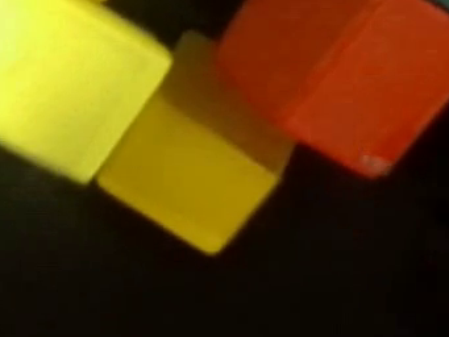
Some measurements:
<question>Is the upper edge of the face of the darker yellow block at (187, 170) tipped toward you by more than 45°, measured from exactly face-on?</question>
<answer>No</answer>
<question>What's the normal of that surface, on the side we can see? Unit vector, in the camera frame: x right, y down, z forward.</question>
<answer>[0.01, 0.39, -0.92]</answer>
